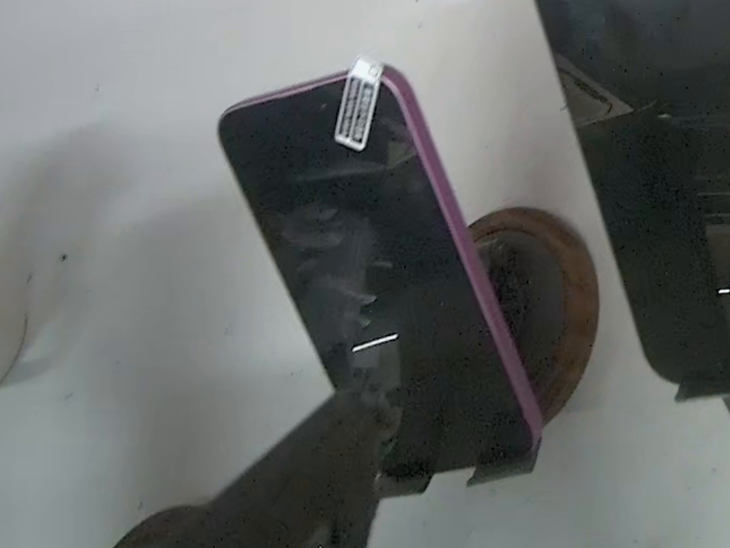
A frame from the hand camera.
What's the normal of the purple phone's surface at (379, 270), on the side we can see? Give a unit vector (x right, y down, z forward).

[-0.51, 0.51, -0.69]

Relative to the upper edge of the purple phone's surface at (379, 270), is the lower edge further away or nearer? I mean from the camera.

Further away

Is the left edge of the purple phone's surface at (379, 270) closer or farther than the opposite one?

Farther

